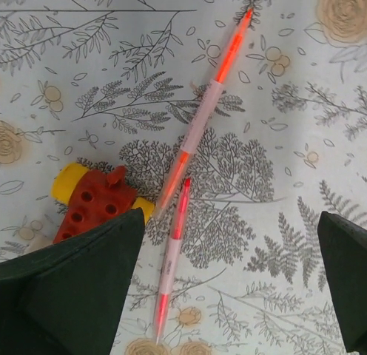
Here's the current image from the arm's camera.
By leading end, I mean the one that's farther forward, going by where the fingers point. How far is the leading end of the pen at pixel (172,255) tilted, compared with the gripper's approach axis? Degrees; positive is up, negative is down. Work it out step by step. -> Ends: upper (188,177); lower (155,344)
Axis, lower to upper (right, down, forward): (0.18, -0.93, -0.33)
Fingers: (0.10, -0.76, 0.64)
Result: 58
